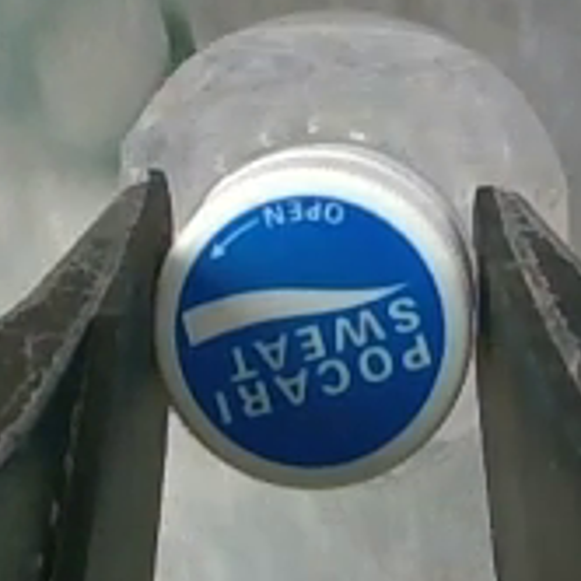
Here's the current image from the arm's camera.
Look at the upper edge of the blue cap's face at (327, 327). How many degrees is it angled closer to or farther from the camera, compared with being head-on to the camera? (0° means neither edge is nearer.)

closer to the camera by 12 deg

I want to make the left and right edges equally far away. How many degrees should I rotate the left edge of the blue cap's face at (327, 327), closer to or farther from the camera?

turn it closer to the camera by 1 deg

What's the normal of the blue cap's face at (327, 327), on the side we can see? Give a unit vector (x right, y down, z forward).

(-0.05, 0.18, -0.98)

